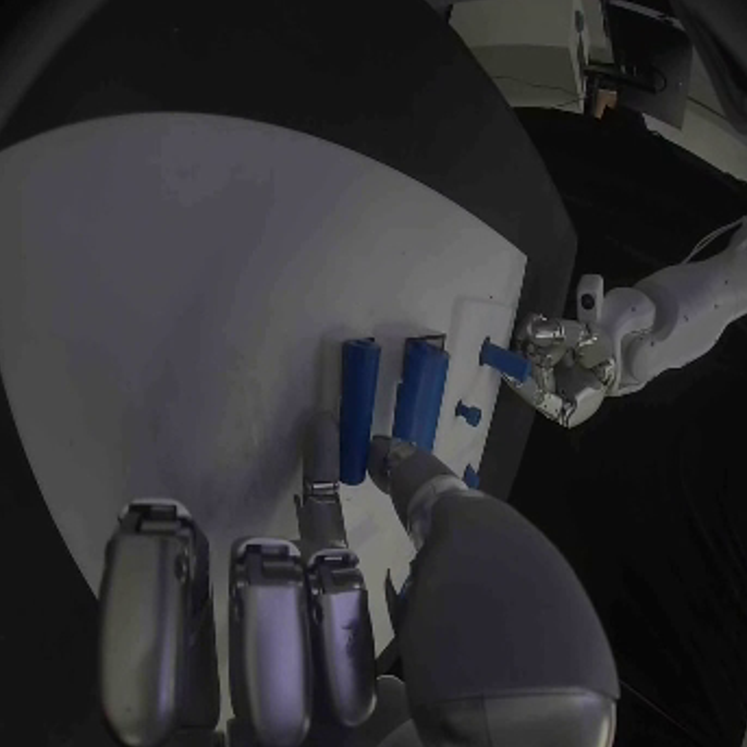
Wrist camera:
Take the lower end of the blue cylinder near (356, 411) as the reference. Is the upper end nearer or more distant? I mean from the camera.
nearer
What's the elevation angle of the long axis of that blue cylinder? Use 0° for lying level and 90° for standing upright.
5 degrees
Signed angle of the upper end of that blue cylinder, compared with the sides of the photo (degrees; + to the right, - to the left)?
4
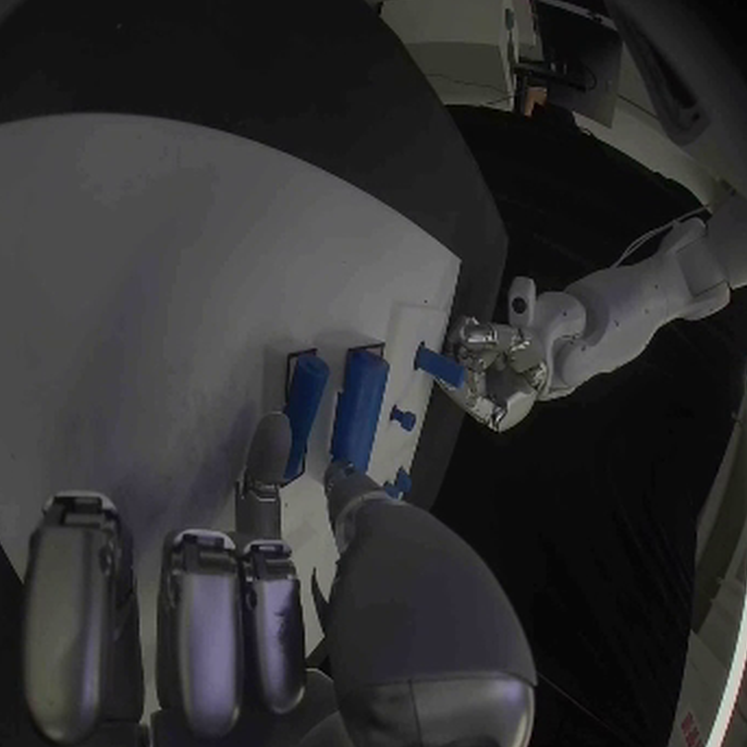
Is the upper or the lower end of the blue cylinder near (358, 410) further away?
lower
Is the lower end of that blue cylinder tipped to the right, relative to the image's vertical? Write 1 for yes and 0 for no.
0
